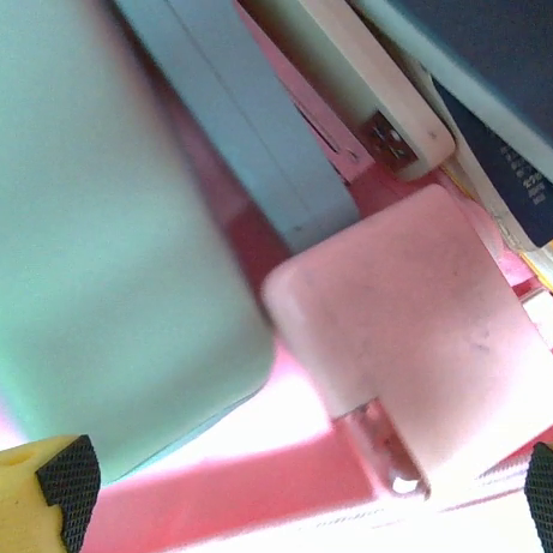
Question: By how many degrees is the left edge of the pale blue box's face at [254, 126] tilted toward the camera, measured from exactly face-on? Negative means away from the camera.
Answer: 5

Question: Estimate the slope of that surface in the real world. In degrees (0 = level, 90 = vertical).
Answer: 7 deg.

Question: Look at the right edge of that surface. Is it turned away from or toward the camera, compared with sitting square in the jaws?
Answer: Away.

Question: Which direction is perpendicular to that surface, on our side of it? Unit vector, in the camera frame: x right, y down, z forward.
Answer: [0.11, -0.03, -0.99]

